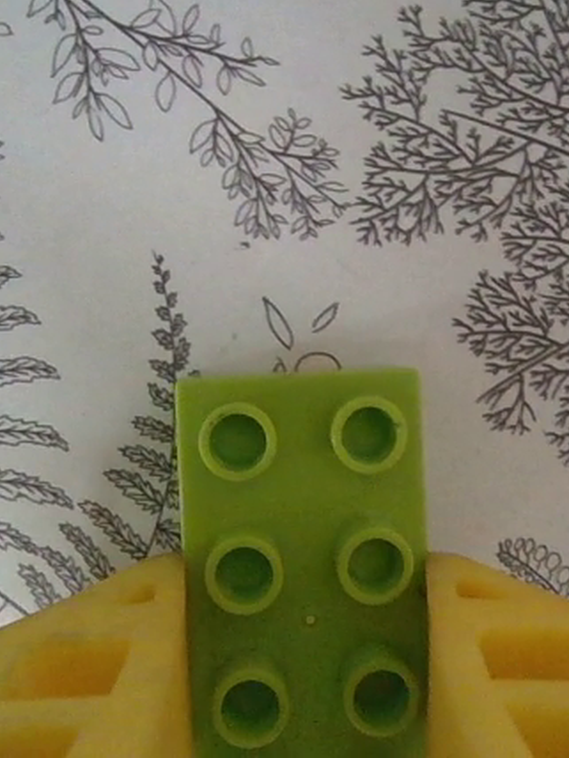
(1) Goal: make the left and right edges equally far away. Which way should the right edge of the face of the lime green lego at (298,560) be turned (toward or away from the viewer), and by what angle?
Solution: Turn it toward the viewer by 2 degrees
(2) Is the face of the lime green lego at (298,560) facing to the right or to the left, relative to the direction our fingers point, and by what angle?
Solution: To the right by 2 degrees
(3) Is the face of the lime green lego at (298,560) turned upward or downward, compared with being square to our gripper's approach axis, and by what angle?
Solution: Upward by 27 degrees
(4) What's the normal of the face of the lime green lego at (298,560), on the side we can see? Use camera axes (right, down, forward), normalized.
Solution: x=0.01, y=0.04, z=-1.00
